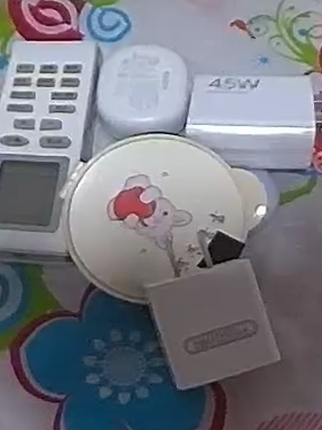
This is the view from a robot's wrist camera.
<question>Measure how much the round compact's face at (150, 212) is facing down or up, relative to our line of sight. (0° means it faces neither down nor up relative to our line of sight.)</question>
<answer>down by 1 degree</answer>
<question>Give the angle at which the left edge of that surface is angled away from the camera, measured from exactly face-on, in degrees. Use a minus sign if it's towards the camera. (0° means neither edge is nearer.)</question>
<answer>-6</answer>
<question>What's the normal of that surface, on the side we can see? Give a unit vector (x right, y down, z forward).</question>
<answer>[0.11, 0.02, -0.99]</answer>
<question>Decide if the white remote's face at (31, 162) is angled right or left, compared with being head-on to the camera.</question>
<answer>left</answer>
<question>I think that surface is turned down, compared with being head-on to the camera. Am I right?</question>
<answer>no</answer>
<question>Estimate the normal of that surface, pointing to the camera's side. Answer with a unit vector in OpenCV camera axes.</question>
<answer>[-0.10, -0.44, -0.89]</answer>
